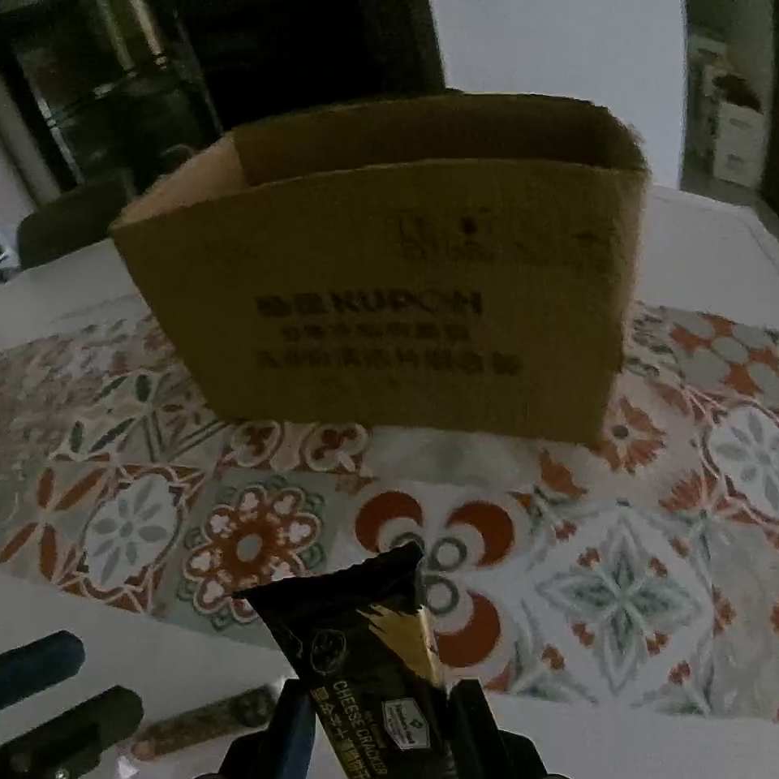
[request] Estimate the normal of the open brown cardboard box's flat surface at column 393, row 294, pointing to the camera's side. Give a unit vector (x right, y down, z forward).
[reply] x=-0.23, y=0.71, z=-0.67
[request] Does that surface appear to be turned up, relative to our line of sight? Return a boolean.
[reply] False
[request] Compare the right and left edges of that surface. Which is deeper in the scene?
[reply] The left edge
